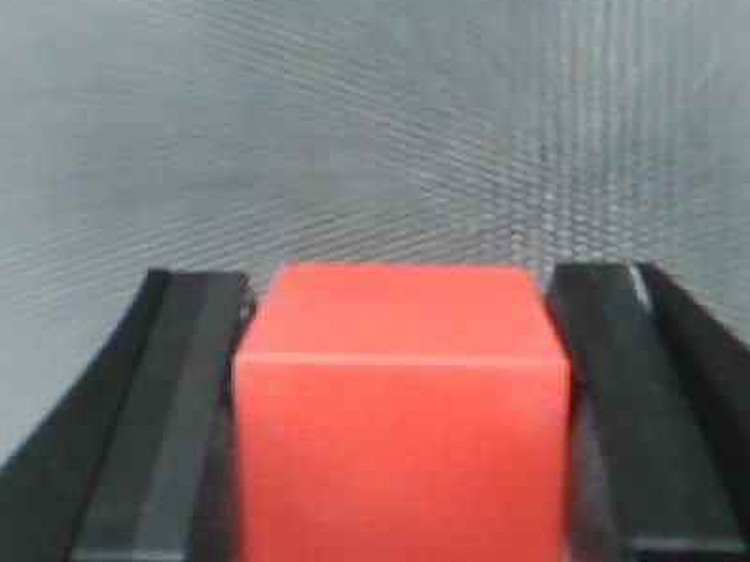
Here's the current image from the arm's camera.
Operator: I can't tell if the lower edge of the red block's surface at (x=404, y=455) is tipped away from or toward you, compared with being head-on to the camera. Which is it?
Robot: away from me
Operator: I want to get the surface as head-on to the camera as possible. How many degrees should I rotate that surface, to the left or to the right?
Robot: 0°
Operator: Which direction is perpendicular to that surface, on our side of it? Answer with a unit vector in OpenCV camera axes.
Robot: x=-0.03, y=0.39, z=-0.92
